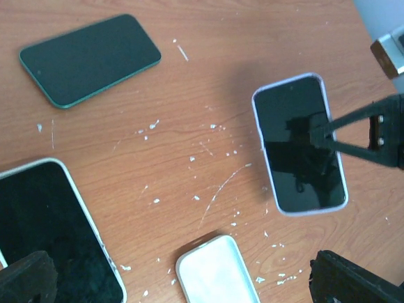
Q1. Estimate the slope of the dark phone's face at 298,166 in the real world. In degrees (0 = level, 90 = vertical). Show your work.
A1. Normal (right, down, forward): [-0.33, 0.02, -0.94]
Up: [0.48, -0.30, -0.82]
Result: 52°

